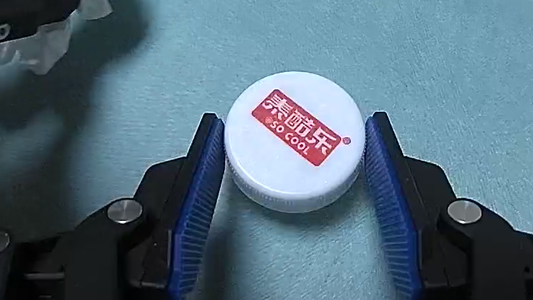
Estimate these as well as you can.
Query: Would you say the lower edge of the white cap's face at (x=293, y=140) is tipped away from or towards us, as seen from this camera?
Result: towards
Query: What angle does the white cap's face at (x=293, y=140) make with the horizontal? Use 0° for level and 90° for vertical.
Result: 1 degree
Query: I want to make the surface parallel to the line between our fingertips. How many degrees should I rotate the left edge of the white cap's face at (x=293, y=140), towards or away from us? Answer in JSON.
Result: {"turn": "none", "degrees": 0}
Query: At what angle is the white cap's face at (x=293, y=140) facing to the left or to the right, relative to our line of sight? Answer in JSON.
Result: {"direction": "none", "degrees": 0}
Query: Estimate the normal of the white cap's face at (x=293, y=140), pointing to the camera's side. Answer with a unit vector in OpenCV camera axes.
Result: x=-0.05, y=-0.36, z=-0.93
